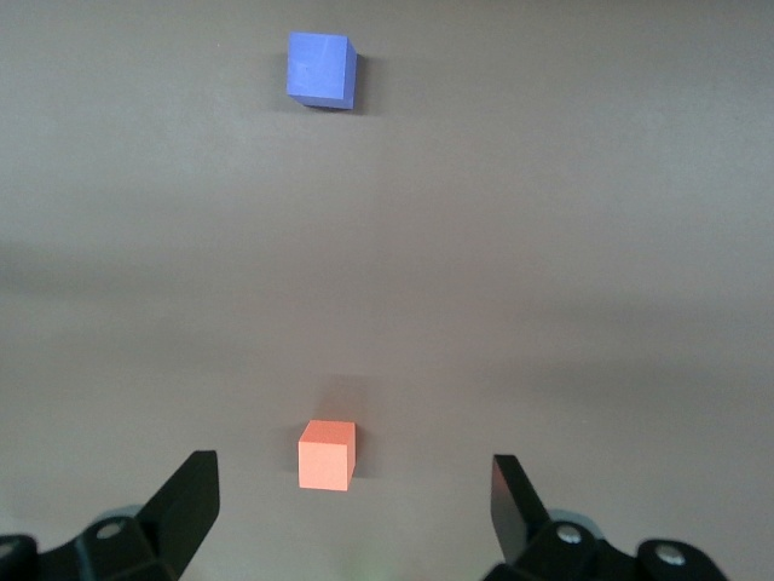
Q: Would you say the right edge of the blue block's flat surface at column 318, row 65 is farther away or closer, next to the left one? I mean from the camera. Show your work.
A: Normal (right, down, forward): [-0.10, 0.19, -0.98]
Result: closer
